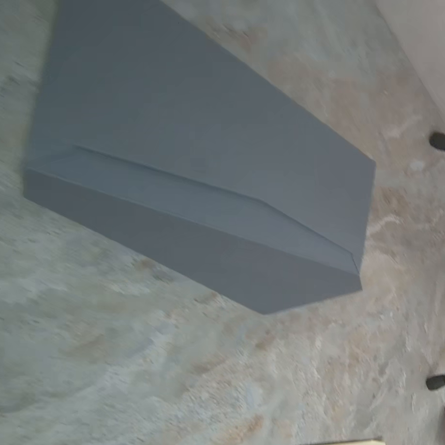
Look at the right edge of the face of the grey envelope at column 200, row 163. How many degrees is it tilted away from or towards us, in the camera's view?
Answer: Away by 21°.
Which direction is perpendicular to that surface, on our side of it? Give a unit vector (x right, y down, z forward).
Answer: (0.39, -0.06, -0.92)
